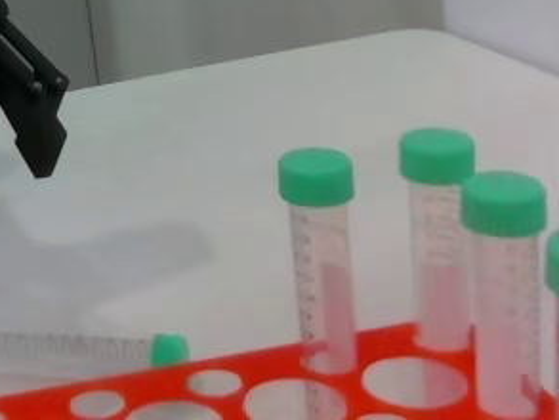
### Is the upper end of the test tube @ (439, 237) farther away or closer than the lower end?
closer

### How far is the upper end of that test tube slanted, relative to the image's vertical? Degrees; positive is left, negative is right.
4

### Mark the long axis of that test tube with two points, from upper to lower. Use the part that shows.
(431, 128) and (447, 351)

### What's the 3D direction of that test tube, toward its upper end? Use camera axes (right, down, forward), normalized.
(-0.08, -0.83, -0.56)

